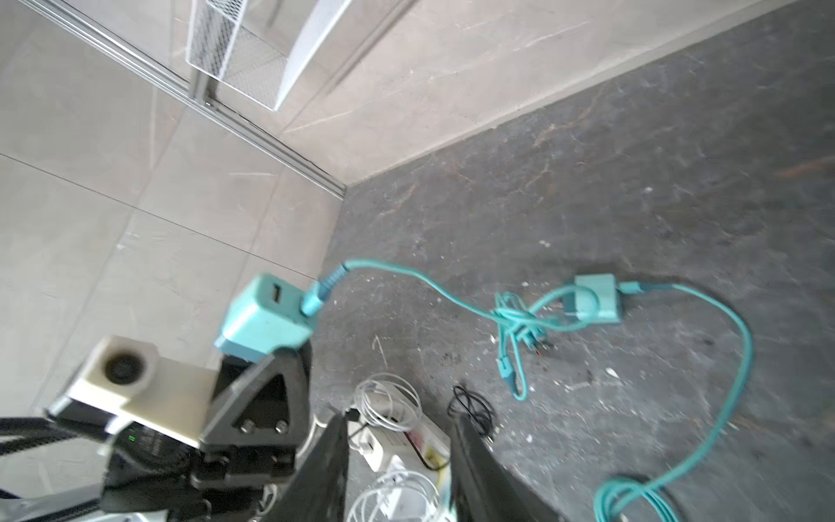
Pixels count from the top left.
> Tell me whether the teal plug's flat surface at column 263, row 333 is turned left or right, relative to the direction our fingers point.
right
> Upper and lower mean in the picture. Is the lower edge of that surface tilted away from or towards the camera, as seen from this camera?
away
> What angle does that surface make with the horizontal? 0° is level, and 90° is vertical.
84 degrees
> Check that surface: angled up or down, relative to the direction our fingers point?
down
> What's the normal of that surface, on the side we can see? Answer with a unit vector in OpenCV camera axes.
x=0.21, y=0.62, z=-0.76
